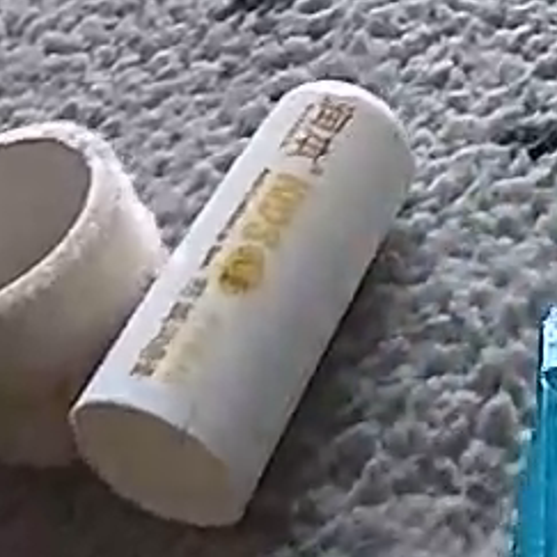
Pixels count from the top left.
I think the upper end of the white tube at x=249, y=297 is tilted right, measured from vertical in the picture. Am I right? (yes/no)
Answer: yes
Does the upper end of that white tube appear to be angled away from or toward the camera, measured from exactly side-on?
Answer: away
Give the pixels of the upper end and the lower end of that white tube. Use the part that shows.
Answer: x=373, y=96 and x=132, y=502
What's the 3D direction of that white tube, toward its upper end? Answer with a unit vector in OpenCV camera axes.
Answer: (0.43, -0.72, 0.55)
